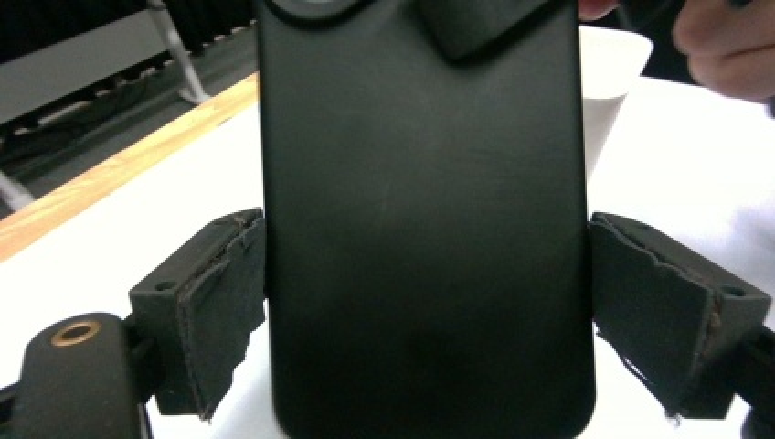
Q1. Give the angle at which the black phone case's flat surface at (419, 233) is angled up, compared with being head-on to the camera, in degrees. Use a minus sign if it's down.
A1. -5

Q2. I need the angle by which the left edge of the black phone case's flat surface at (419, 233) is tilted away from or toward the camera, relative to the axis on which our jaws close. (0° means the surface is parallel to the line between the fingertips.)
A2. 2° away

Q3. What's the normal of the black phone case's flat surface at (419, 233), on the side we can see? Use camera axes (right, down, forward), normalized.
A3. (-0.04, 0.05, -1.00)

